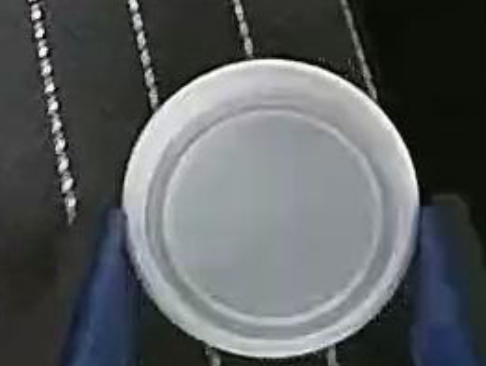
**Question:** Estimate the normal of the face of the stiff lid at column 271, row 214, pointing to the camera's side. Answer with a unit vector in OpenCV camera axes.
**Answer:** [-0.13, -0.02, -0.99]

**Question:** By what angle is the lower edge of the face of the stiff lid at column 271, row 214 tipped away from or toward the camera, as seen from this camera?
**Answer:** 0°.

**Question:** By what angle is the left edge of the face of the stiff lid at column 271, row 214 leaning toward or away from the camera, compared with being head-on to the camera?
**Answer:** Away from the camera by 6°.

